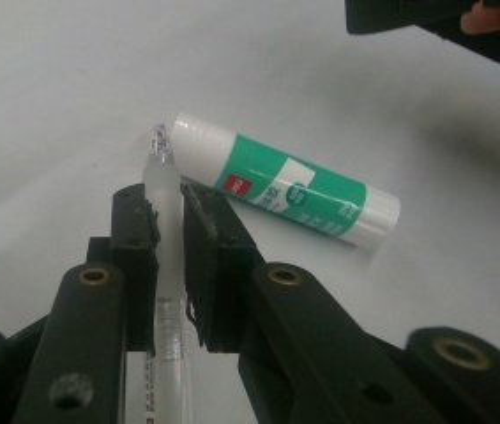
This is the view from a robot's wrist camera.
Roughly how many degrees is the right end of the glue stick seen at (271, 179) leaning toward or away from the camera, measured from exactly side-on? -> away from the camera by 15°
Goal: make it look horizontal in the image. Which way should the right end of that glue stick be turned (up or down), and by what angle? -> turn it up by 24°
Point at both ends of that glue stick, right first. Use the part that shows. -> (389, 232) and (169, 134)
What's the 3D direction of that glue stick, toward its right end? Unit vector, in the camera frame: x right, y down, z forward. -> x=0.88, y=0.41, z=0.23
